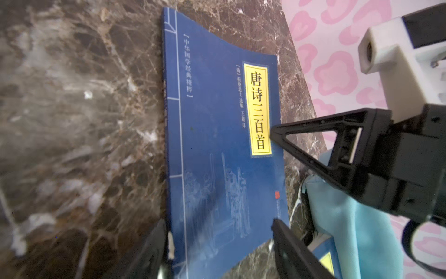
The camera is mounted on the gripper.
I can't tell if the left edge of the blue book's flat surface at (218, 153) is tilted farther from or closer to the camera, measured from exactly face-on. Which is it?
Closer
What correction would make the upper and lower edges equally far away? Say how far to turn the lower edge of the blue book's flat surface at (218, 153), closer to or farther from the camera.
Turn it farther from the camera by 6 degrees
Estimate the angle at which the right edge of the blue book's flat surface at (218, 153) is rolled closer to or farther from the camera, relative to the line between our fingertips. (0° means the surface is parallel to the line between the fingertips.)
Farther by 36 degrees
